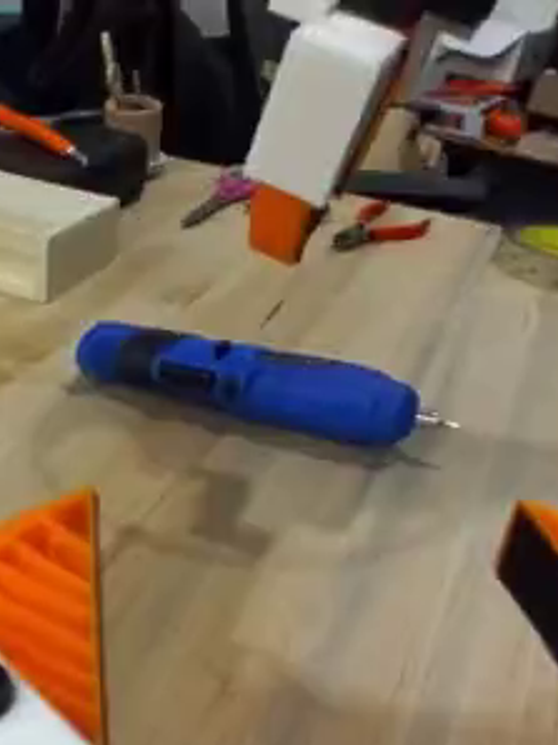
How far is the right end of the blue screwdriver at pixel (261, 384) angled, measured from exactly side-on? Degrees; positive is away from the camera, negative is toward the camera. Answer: -10
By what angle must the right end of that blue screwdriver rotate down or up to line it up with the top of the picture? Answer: turn it up by 13°
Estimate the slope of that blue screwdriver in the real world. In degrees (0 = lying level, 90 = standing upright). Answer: 2°
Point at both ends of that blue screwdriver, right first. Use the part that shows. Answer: (456, 428) and (78, 343)
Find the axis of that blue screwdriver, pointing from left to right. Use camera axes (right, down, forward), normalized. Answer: (0.96, 0.22, -0.15)
